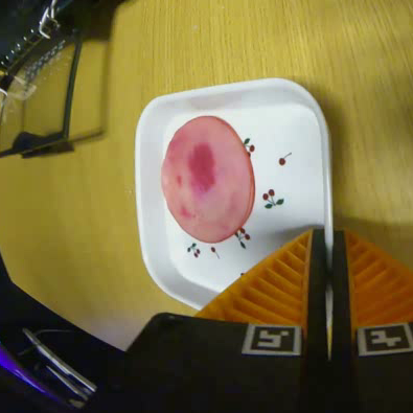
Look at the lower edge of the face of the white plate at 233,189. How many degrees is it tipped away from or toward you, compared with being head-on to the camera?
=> Away from me by 8 degrees.
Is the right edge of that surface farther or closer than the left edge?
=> Closer.
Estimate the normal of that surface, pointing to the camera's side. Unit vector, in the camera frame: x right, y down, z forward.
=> [-0.66, 0.15, -0.74]
